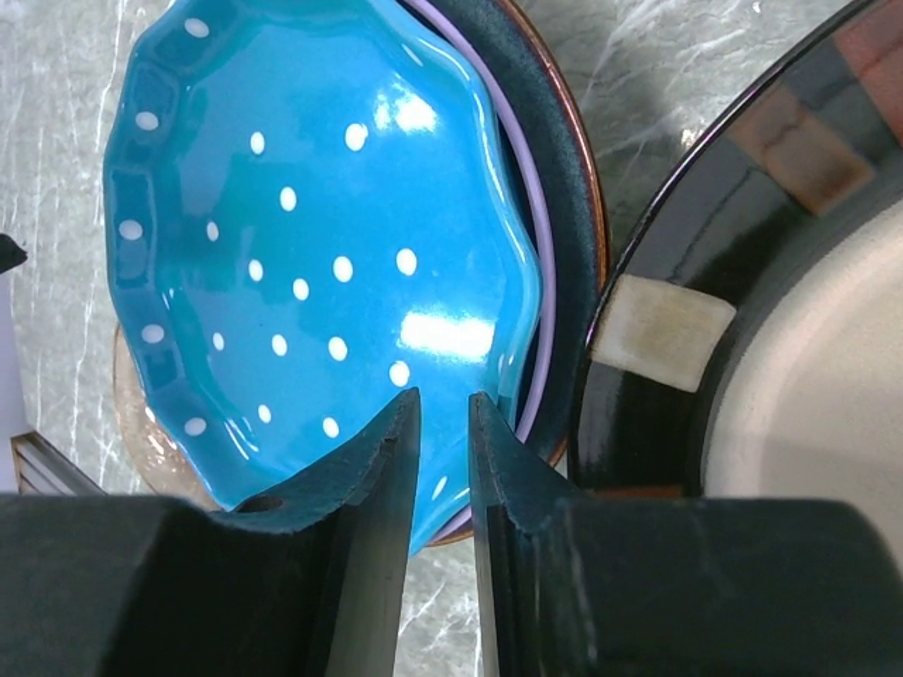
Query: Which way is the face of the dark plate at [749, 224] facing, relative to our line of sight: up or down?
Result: Down.
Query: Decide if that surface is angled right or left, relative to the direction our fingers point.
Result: Left.
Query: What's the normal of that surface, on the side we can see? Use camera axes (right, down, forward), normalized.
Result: x=-0.29, y=0.45, z=-0.85
